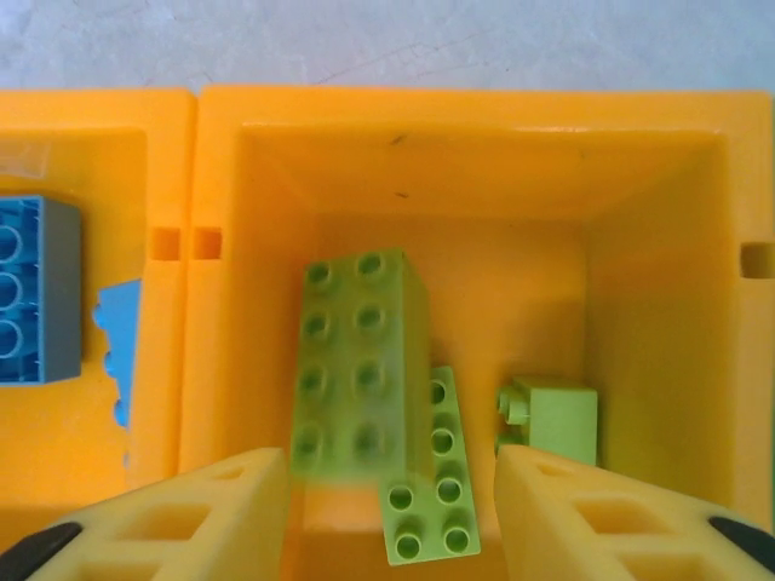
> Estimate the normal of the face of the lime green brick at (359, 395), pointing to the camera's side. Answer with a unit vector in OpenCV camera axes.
(-0.19, -0.25, -0.95)
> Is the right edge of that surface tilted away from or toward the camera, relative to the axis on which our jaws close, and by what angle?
11° toward the camera
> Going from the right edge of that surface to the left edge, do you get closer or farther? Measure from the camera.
Farther
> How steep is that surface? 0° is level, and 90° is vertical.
13°
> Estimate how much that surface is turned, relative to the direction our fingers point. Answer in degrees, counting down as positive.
-41
